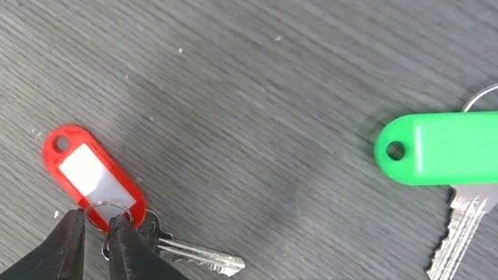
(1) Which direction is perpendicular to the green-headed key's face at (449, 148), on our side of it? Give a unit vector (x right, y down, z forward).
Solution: x=0.23, y=-0.10, z=-0.97
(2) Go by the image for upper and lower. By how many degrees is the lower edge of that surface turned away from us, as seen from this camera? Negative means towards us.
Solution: -5
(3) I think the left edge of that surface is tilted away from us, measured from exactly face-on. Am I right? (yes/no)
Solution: No.
